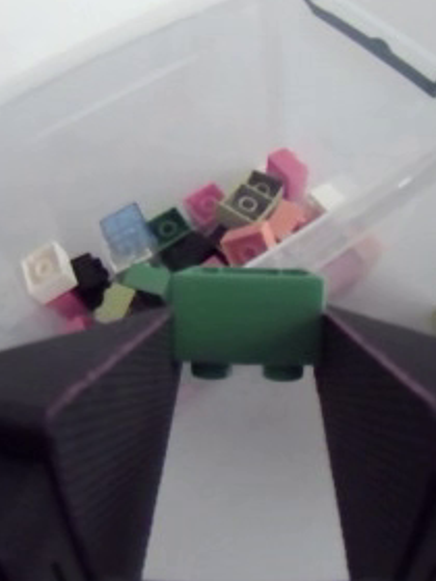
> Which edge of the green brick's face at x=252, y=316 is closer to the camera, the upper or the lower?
The upper edge
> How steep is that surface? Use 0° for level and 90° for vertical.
37°
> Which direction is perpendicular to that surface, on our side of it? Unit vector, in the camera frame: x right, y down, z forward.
x=-0.06, y=0.21, z=-0.98
